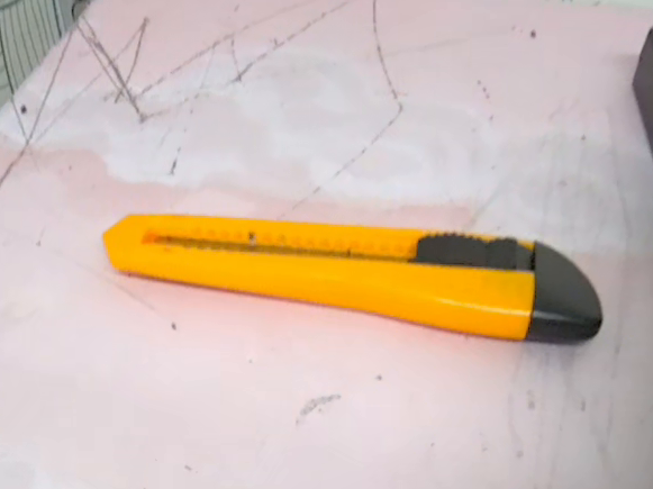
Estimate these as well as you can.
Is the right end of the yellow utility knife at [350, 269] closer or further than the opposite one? Closer.
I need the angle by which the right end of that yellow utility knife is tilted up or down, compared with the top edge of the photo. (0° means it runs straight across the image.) 8 degrees down.
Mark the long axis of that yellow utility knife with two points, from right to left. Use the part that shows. [605, 306] and [105, 233]
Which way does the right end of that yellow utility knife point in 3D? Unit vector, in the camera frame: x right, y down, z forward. [0.96, 0.13, -0.25]
